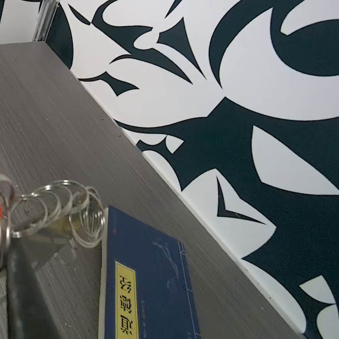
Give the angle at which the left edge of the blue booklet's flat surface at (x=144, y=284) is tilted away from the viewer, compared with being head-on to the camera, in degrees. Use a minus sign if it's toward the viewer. -37
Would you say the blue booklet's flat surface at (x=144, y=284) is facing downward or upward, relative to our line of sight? Up.
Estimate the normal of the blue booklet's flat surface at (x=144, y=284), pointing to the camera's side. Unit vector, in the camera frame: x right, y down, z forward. [0.59, -0.57, -0.57]
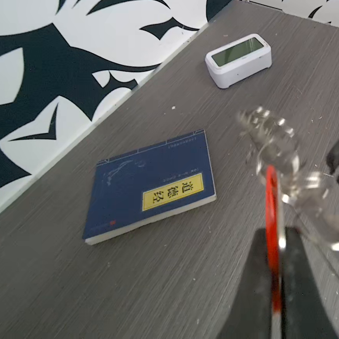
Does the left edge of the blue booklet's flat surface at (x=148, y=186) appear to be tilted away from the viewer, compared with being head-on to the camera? Yep.
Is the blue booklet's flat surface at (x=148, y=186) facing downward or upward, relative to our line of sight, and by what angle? 32° up.
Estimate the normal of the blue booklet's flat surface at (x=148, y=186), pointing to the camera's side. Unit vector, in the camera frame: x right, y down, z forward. [-0.33, -0.53, -0.78]
